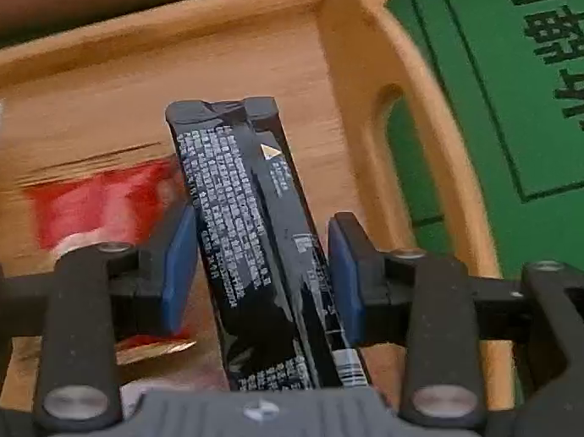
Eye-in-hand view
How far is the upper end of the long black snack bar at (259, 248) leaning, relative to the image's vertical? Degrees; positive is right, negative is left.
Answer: -13
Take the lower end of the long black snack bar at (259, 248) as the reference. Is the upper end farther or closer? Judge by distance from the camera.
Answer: farther
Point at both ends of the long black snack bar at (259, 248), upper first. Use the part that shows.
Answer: (222, 89) and (297, 405)
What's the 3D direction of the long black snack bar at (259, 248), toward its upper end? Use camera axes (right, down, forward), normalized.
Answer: [-0.23, -0.82, 0.52]
